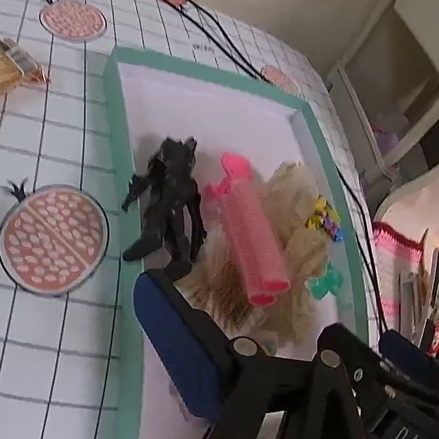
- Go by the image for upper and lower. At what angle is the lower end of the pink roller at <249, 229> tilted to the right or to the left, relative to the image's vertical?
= right by 20 degrees
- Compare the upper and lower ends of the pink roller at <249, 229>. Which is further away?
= upper
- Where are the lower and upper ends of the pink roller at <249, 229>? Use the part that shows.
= <272, 303> and <219, 156>
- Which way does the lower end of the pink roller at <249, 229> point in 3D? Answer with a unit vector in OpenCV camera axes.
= (0.24, 0.68, -0.69)
